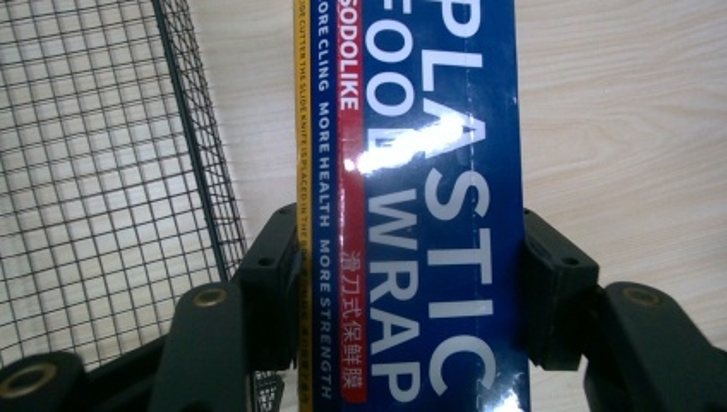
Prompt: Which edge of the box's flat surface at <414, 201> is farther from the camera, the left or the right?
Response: the right edge

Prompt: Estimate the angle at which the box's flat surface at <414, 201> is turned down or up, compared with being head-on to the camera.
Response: 6 degrees up

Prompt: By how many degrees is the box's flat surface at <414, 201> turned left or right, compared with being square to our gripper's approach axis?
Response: 8 degrees right

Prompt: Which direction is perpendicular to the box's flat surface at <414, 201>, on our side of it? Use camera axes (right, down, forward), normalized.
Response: [0.12, -0.08, -0.99]

